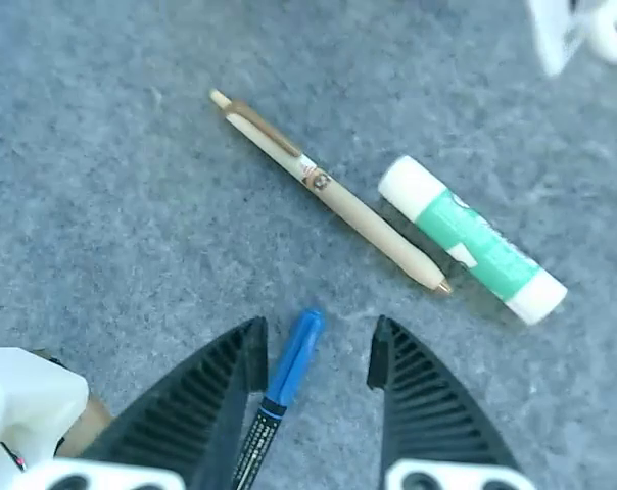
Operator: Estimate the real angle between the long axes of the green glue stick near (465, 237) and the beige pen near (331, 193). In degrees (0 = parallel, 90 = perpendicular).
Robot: 6 degrees
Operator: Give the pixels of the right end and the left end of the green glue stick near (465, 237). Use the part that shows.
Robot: (549, 312) and (389, 169)
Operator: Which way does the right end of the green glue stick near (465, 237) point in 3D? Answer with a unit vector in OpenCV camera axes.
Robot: [0.67, 0.69, -0.27]
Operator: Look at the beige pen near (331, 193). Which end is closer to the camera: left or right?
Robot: right
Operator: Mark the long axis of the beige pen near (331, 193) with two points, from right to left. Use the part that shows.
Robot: (449, 292) and (211, 91)
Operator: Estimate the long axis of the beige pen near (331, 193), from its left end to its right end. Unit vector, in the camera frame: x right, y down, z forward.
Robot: [0.73, 0.65, -0.20]
